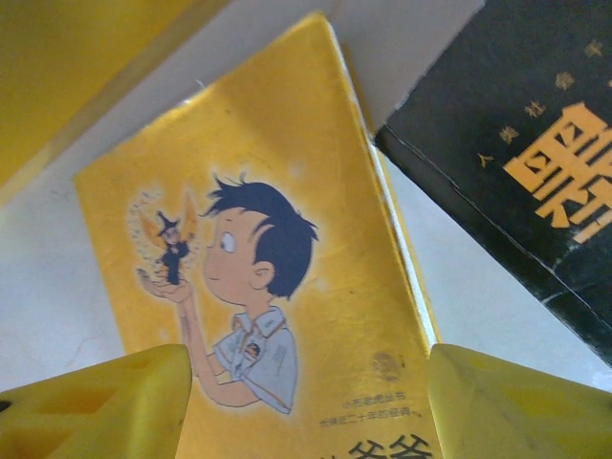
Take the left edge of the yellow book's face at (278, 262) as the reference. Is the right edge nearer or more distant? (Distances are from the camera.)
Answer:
nearer
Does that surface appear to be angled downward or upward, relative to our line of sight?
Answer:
down
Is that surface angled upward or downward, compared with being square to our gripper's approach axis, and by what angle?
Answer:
up by 15°
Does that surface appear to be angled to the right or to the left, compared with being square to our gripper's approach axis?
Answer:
left
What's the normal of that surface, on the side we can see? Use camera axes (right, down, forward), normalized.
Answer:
x=-0.48, y=0.17, z=-0.86
